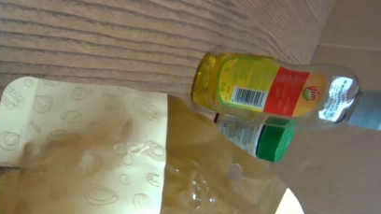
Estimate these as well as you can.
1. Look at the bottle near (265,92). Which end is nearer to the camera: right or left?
right
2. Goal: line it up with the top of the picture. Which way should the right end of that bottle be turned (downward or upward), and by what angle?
turn it up by 9 degrees
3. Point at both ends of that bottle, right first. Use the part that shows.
(353,106) and (194,80)
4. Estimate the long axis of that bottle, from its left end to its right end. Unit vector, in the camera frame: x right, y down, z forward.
[0.88, 0.23, -0.41]
